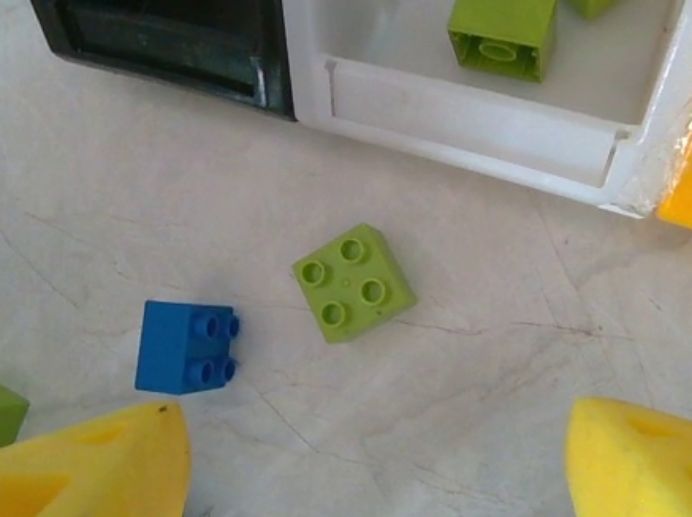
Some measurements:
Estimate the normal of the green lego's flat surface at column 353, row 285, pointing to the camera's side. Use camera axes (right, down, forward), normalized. (-0.32, -0.12, -0.94)
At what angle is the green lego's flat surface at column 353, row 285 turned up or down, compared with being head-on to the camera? Up by 5°
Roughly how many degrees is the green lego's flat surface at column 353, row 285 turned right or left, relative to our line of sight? Left by 18°
